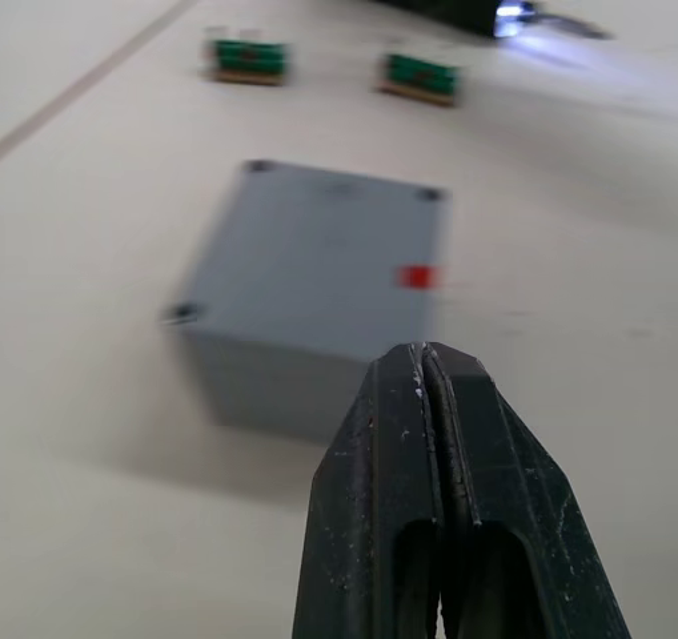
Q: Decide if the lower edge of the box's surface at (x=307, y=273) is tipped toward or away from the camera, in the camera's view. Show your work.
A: Normal (right, down, forward): [0.02, -0.61, -0.79]
Result: toward
